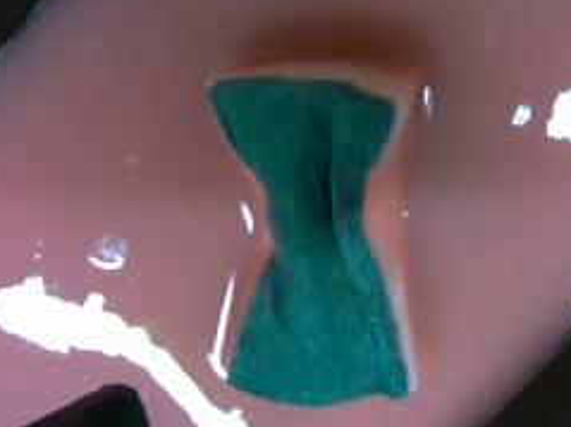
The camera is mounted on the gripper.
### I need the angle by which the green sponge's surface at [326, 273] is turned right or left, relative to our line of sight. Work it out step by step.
Normal (right, down, forward): x=-0.14, y=0.30, z=-0.94
Result: 5° left

